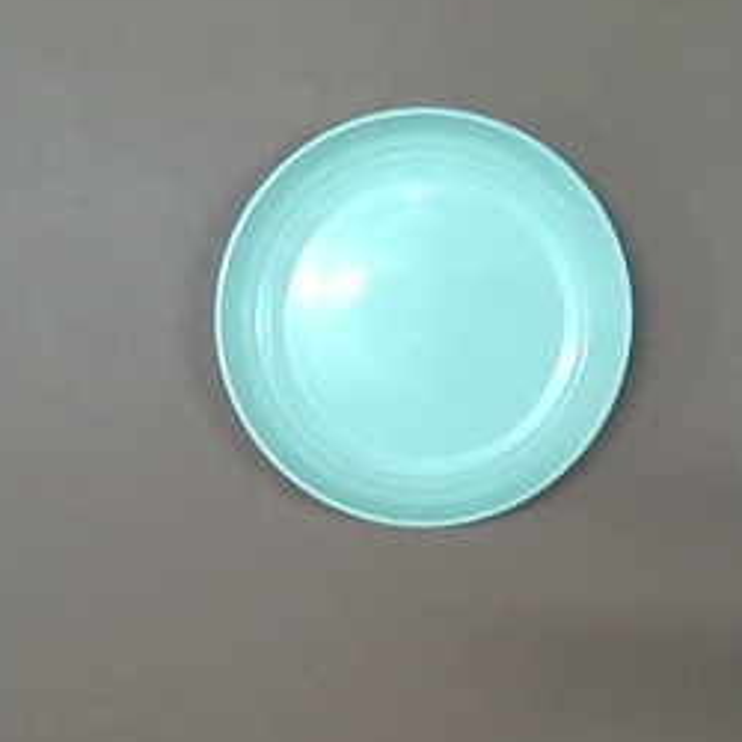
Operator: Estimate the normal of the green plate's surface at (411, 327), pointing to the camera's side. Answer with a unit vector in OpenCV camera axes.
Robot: [-0.06, 0.03, -1.00]
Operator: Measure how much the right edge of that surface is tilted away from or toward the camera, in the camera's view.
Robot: 1° toward
